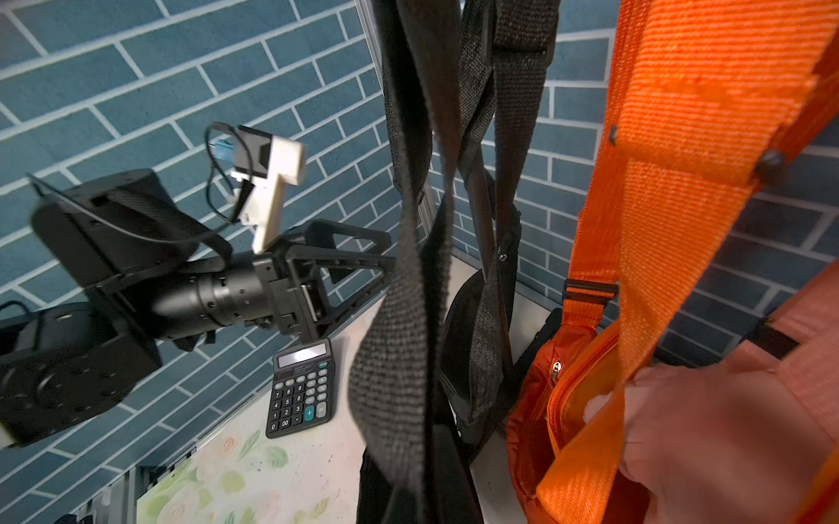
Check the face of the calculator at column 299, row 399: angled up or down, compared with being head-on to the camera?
Up
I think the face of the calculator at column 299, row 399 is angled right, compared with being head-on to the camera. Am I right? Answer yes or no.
No
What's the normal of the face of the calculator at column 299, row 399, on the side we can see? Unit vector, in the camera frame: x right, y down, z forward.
(-0.20, -0.62, -0.76)
